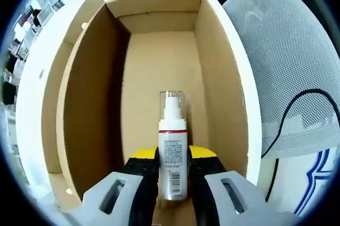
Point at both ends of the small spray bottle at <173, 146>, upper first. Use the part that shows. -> <173, 91> and <173, 200>
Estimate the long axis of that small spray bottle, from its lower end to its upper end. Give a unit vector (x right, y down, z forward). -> (0.01, -0.97, 0.23)
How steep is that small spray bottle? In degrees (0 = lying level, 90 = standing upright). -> 8 deg.
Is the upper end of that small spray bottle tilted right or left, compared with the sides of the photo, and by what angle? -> 0 deg.
